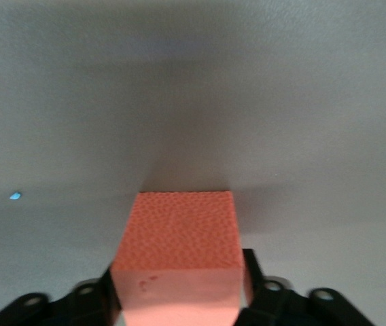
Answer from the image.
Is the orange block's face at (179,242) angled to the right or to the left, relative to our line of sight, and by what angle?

6° to the left.

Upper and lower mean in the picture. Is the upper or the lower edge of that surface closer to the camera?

The lower edge.

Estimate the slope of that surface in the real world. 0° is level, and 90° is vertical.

89°.

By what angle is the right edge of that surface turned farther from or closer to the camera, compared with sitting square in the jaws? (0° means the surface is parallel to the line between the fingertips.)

1° closer to the camera.

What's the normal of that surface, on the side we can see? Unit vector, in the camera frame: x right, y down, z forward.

[-0.04, -0.88, -0.47]

